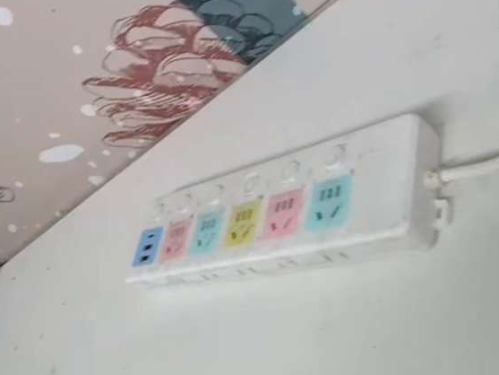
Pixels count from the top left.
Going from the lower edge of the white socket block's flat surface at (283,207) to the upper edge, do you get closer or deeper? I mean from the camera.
deeper
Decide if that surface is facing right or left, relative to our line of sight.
left
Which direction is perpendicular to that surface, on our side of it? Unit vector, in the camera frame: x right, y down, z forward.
(-0.71, -0.43, -0.56)
